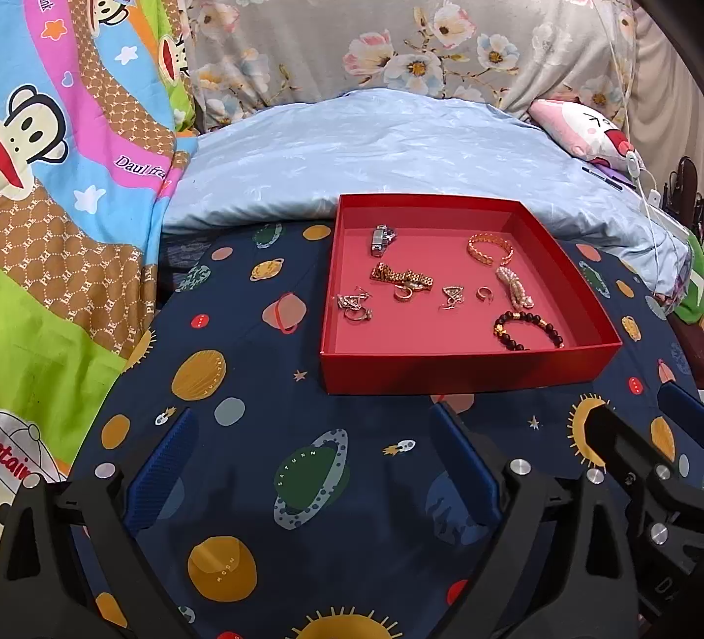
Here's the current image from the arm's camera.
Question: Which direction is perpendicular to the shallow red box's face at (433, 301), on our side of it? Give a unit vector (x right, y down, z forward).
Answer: [-0.03, -0.68, -0.73]

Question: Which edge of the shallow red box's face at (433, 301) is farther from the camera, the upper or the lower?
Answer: The upper edge

